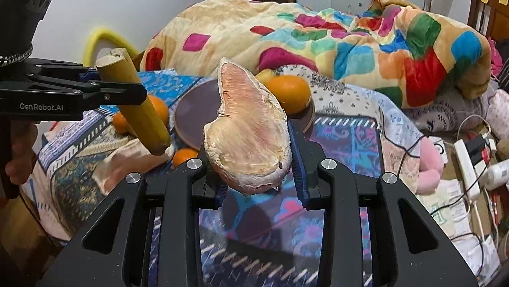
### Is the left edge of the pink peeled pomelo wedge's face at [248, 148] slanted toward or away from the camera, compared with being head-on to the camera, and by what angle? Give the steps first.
Normal (right, down, forward): x=0.29, y=-0.49, z=-0.82
Result: toward the camera by 18°

